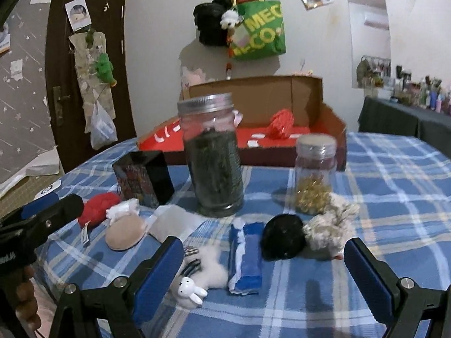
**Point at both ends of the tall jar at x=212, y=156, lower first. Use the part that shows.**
x=222, y=217 and x=204, y=96

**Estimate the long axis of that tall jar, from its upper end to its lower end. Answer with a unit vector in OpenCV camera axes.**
x=0.12, y=0.91, z=0.39

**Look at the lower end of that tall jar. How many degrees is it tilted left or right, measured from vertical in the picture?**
8° right

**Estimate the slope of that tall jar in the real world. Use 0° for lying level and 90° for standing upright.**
88°

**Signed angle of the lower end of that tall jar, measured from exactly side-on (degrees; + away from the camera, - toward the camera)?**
21

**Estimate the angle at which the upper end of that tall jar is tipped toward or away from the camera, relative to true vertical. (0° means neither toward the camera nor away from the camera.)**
1° away

